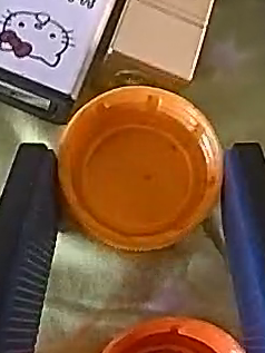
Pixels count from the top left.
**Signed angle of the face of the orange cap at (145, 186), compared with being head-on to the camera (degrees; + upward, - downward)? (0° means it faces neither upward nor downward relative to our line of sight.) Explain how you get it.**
Normal (right, down, forward): x=0.05, y=-0.03, z=-1.00
Result: 1

